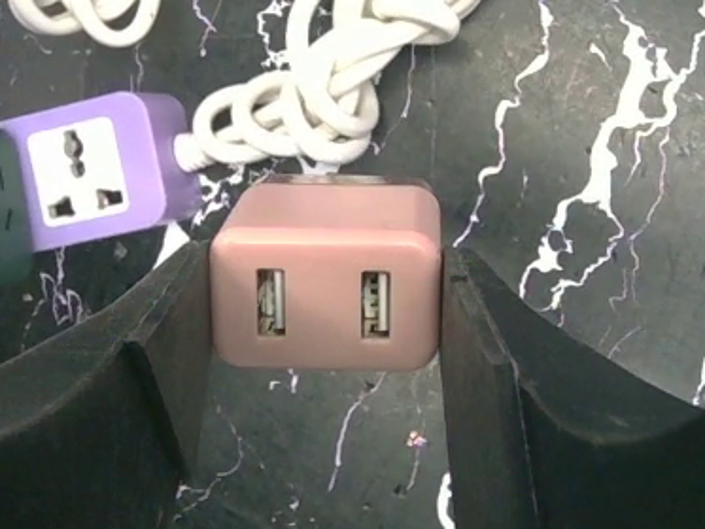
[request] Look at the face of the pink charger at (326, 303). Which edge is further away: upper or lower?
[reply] lower
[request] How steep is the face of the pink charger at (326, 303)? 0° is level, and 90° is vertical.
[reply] 11°
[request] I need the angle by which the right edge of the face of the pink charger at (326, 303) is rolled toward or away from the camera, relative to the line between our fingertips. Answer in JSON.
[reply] {"direction": "toward", "degrees": 2}
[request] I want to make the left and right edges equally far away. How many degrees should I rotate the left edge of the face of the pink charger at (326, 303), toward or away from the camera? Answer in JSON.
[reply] {"turn": "toward", "degrees": 5}
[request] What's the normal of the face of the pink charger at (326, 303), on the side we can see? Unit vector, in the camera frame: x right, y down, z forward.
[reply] x=-0.05, y=0.23, z=-0.97
